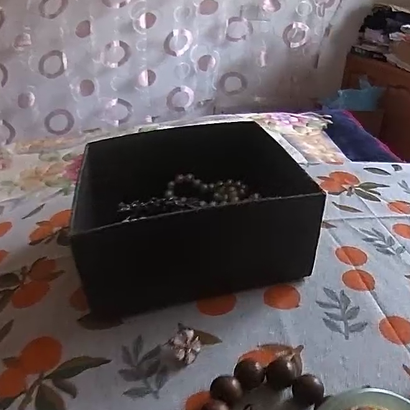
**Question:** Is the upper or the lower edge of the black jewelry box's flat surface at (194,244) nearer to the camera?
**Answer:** Upper

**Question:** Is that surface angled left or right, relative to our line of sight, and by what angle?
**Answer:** Right by 14 degrees

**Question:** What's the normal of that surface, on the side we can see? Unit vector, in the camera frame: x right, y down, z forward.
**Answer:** [0.20, 0.49, -0.85]

